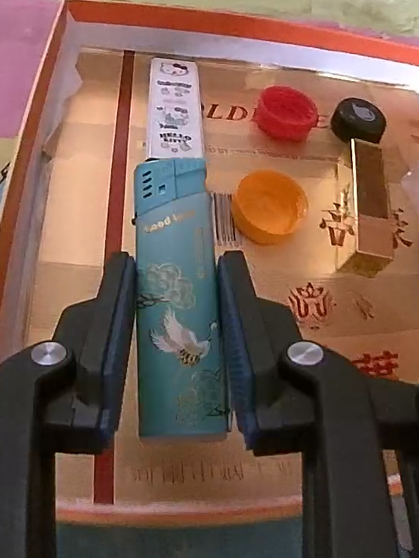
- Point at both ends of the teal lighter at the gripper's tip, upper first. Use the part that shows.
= (169, 157) and (187, 441)
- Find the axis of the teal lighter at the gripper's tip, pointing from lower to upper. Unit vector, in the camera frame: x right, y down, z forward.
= [-0.09, -0.94, 0.32]
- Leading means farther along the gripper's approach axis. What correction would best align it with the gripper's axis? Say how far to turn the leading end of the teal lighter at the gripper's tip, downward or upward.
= Turn it downward by 39 degrees.
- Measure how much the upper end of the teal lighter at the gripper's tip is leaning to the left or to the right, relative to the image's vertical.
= To the left by 4 degrees.
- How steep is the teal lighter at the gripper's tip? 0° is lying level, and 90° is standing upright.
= 6 degrees.
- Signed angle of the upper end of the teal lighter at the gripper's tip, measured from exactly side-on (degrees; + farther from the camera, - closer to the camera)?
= 18
